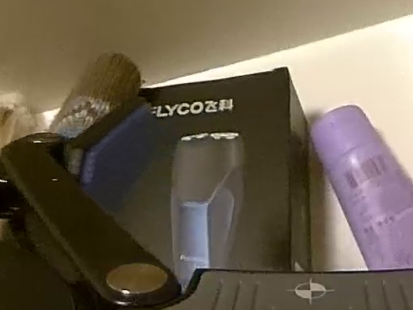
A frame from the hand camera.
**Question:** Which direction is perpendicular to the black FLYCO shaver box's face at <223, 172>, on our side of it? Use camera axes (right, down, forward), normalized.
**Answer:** (-0.30, -0.49, -0.82)

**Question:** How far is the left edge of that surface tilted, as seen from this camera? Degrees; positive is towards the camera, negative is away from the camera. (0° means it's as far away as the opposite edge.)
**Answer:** -19

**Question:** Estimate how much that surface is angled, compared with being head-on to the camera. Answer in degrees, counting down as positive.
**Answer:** -29

